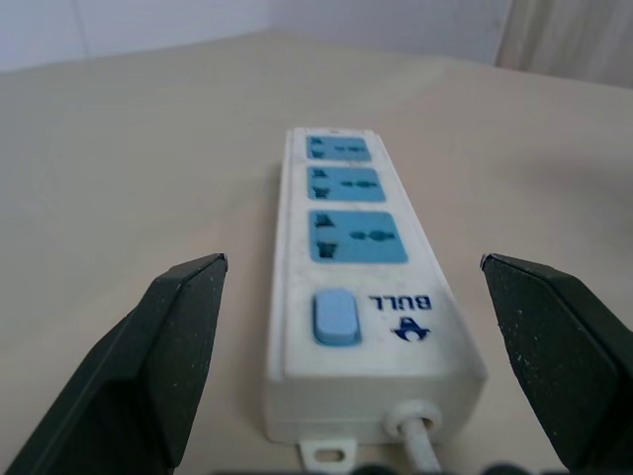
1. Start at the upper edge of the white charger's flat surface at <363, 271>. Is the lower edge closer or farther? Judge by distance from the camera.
closer
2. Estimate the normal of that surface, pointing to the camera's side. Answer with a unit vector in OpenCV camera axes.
[0.04, -0.82, -0.58]
